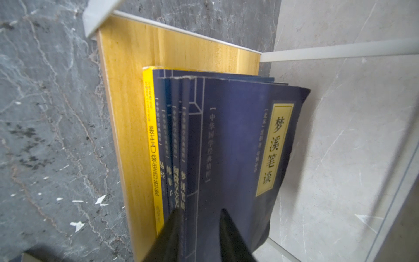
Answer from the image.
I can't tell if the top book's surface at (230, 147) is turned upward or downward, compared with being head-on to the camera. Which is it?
down
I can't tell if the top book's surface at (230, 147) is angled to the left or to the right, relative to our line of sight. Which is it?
right
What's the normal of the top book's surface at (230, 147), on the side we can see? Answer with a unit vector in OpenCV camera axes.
[0.61, 0.26, -0.75]
